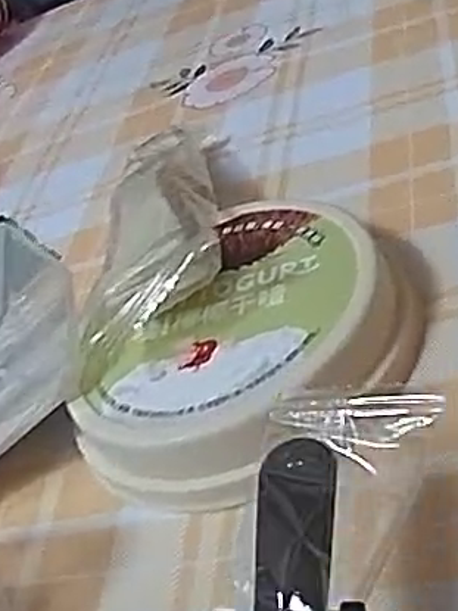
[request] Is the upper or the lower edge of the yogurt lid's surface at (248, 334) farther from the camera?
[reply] the upper edge
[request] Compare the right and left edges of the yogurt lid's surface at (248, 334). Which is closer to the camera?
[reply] the right edge
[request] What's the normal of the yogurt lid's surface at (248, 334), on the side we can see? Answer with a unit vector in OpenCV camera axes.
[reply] x=-0.40, y=-0.70, z=-0.58
